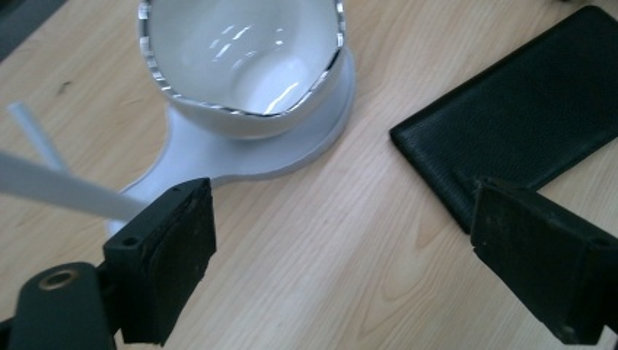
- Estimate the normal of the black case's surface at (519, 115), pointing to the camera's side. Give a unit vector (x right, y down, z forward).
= (-0.14, -0.28, -0.95)
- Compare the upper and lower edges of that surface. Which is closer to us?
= the lower edge
